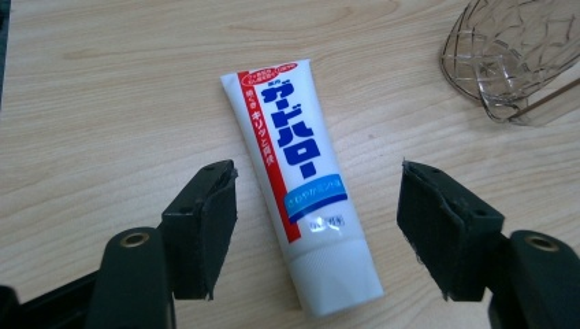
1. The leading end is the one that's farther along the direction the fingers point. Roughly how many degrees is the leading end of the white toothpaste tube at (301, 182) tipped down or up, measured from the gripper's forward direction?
Up by 42 degrees.
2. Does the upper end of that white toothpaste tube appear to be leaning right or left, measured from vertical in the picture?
Left.
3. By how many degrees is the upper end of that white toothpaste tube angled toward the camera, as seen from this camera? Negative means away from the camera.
-31
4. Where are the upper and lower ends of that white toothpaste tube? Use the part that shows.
(262, 62) and (343, 309)
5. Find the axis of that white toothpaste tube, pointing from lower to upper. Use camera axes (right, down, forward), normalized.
(-0.26, -0.83, 0.50)
